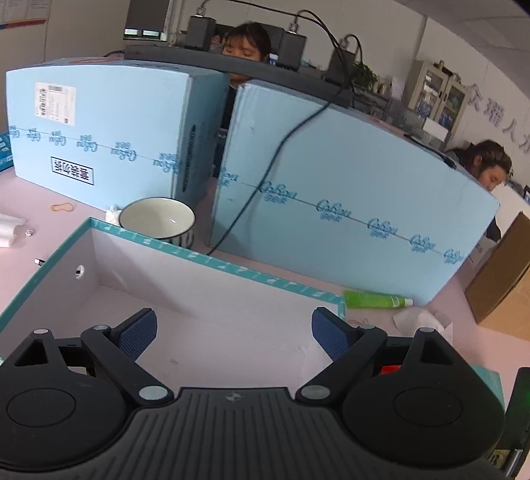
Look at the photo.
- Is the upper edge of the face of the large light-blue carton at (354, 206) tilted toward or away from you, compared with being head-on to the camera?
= Toward
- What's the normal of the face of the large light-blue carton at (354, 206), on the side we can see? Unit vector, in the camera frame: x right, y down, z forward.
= [-0.10, 0.58, -0.81]
